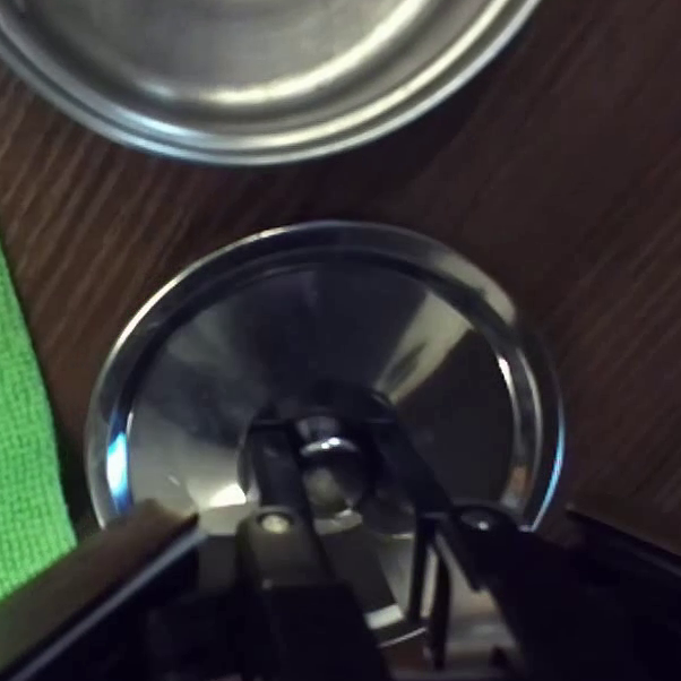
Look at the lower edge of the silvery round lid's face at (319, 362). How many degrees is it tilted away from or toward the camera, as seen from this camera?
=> 20° away
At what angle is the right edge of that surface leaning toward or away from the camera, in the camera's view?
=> 7° away
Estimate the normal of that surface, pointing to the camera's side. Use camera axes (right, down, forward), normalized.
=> [0.14, 0.32, -0.94]
